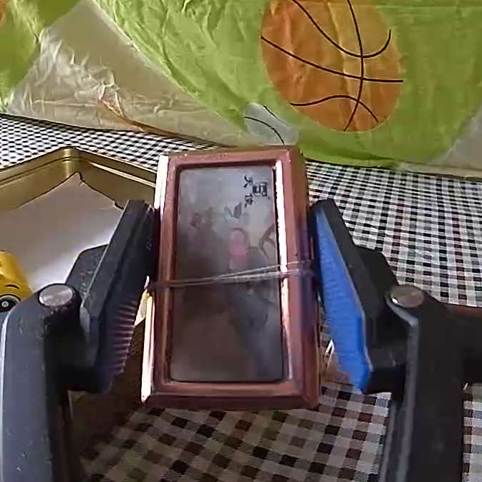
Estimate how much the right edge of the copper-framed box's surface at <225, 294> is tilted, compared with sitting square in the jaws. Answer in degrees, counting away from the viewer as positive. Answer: -9
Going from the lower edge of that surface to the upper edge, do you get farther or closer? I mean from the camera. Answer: farther
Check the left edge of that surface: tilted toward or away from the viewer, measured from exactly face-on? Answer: away
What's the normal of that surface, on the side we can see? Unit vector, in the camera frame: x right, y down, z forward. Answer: (-0.13, -0.30, -0.95)
